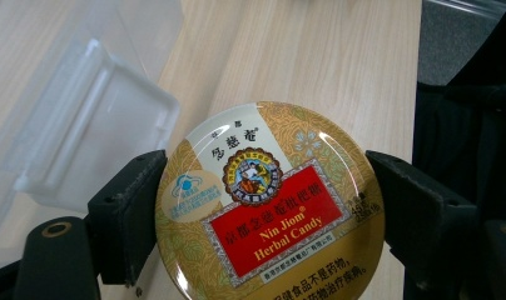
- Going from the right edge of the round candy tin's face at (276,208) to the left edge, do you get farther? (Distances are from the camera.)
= no
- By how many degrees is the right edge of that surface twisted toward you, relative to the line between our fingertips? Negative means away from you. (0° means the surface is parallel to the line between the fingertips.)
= -1
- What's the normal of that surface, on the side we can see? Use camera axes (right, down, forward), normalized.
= [0.07, -0.14, -0.99]
